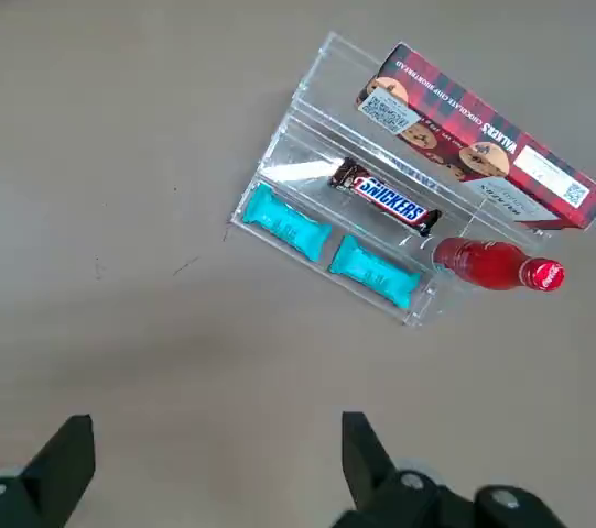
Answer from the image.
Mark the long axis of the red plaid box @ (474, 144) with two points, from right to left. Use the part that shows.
(586, 226) and (375, 71)
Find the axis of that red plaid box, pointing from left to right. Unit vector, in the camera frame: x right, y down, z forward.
x=0.81, y=0.58, z=0.13
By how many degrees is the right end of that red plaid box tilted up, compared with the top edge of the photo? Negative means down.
-36
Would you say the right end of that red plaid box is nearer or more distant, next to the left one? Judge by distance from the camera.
More distant
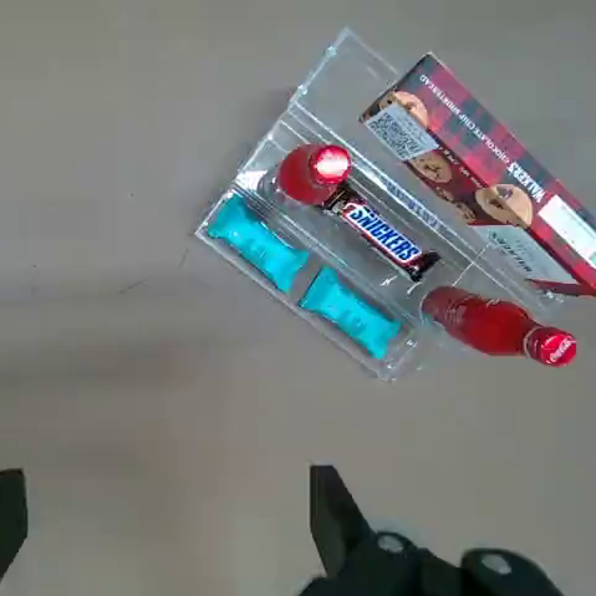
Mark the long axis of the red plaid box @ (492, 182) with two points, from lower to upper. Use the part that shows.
(595, 294) and (398, 80)
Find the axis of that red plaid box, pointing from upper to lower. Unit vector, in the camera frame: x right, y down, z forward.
x=0.69, y=0.69, z=0.24
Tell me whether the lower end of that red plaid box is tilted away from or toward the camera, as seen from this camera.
Away
